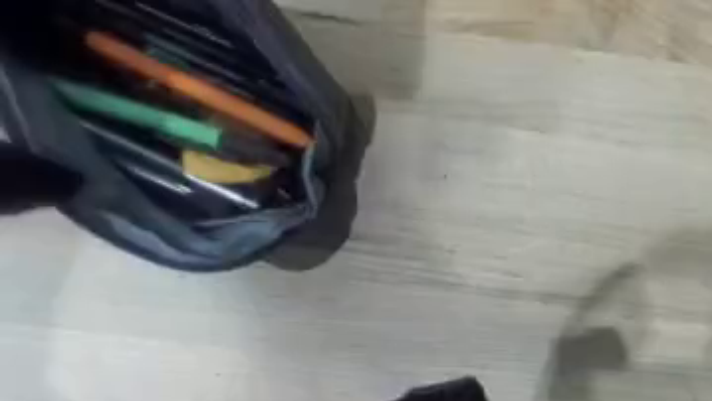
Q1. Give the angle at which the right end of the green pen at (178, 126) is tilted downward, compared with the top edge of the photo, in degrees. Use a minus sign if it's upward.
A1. 17

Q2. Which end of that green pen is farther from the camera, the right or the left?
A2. left

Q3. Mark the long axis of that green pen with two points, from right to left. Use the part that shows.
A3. (286, 160) and (51, 86)

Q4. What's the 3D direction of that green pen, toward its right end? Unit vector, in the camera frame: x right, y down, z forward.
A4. [0.91, 0.27, -0.32]

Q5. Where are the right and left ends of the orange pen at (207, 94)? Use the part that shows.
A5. (311, 144) and (85, 36)

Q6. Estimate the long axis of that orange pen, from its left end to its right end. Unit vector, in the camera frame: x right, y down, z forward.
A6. [0.85, 0.40, -0.35]

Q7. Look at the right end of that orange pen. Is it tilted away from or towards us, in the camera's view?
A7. towards

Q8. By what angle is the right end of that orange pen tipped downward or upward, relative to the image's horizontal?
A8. down by 25 deg

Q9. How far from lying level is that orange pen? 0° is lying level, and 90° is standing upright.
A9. 1 deg

